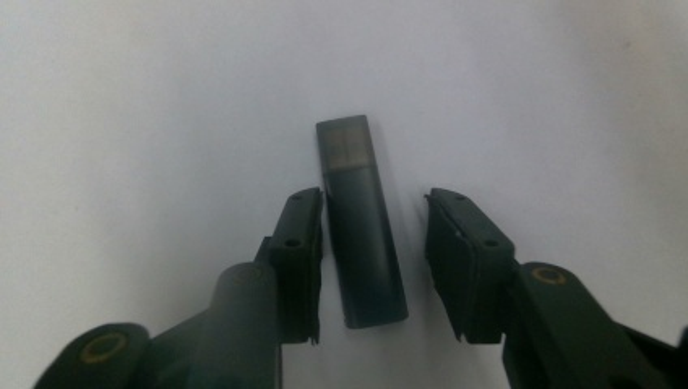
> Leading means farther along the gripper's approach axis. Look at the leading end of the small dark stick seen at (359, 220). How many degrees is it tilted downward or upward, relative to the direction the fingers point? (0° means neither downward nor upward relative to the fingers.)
upward by 68°
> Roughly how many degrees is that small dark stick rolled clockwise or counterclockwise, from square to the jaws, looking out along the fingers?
counterclockwise by 12°
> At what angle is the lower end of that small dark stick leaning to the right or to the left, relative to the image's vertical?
to the right by 11°
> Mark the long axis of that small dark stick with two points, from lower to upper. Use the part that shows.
(378, 325) and (340, 118)
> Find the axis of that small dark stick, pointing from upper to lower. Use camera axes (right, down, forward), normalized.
x=0.18, y=0.98, z=-0.07
